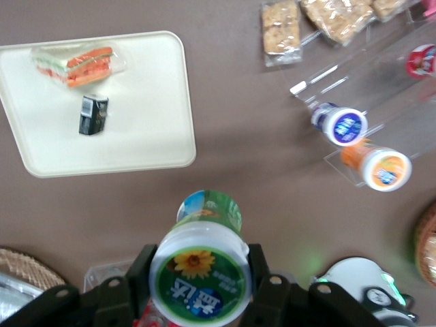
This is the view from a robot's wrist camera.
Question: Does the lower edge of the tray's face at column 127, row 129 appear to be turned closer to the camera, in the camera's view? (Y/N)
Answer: N

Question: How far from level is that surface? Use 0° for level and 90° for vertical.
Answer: 0°

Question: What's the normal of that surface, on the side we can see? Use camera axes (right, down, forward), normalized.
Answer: [-0.03, 0.33, -0.94]

